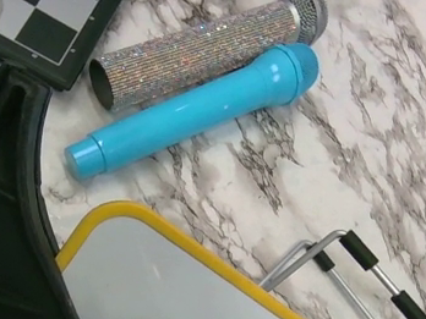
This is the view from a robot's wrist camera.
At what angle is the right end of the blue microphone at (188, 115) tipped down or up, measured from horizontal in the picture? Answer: Up by 24 deg.
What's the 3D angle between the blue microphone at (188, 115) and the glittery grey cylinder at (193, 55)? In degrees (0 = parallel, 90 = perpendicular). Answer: 3 deg.
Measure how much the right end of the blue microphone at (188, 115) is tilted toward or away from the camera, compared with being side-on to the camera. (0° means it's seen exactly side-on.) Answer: Away from the camera by 29 deg.
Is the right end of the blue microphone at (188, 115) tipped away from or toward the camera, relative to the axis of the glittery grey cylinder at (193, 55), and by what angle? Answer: Toward the camera by 3 deg.
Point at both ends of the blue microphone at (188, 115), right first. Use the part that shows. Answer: (317, 59) and (69, 169)
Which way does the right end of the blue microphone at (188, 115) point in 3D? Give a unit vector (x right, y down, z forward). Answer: (0.80, -0.37, 0.47)
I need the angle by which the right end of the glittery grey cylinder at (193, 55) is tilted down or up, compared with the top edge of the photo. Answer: Up by 20 deg.
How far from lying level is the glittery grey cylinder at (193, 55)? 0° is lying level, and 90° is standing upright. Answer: 2 deg.
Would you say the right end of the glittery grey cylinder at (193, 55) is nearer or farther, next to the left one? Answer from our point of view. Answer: Farther.
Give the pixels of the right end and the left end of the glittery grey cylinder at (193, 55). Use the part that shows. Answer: (299, 16) and (94, 92)
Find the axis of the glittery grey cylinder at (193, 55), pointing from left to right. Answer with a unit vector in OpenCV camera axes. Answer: (0.78, -0.36, 0.51)
